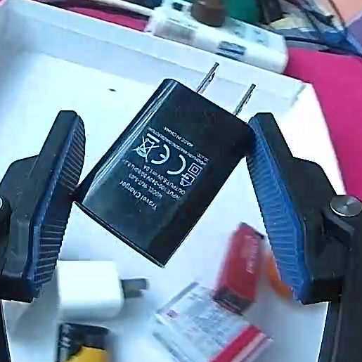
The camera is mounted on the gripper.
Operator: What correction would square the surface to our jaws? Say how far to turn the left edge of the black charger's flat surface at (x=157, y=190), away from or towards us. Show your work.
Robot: Normal (right, down, forward): [0.13, -0.08, -0.99]
Line between the fingertips: [1.00, -0.01, 0.06]
Result: turn it 4° away from us
